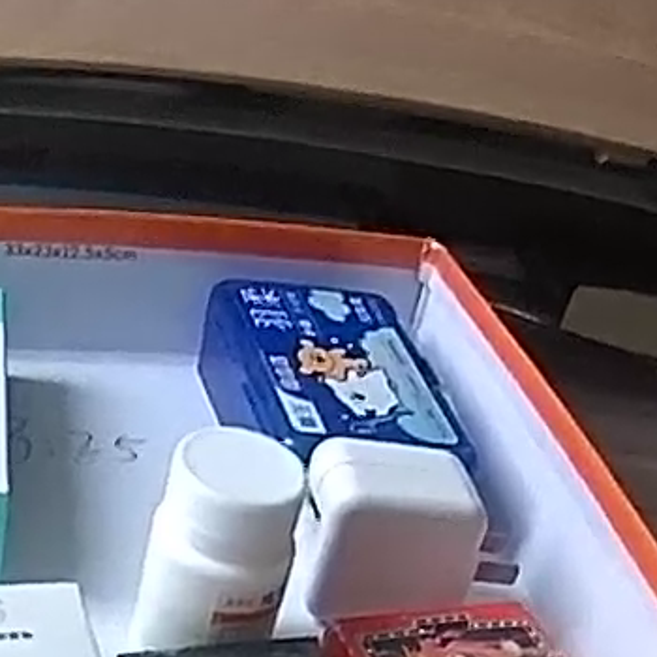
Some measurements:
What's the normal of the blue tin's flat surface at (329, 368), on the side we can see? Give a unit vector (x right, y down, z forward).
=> [0.24, -0.85, -0.48]
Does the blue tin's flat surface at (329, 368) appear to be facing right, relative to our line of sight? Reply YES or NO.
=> YES
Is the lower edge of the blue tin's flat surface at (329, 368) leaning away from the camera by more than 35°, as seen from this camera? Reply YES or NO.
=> NO
